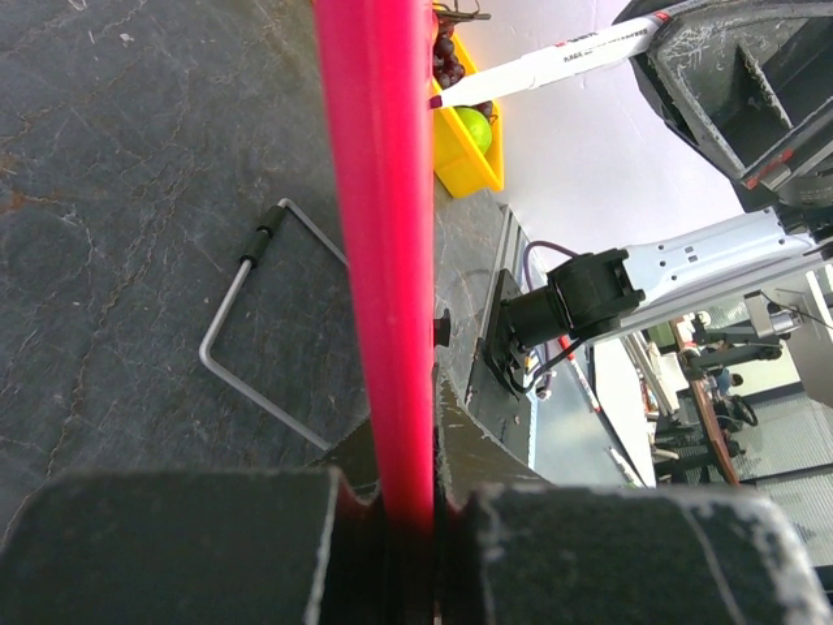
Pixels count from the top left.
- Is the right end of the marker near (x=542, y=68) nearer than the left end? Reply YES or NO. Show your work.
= Ends: right (x=670, y=24); left (x=430, y=106)
Axis, left to right (right, down, forward): (0.92, -0.37, 0.12)
Result: NO
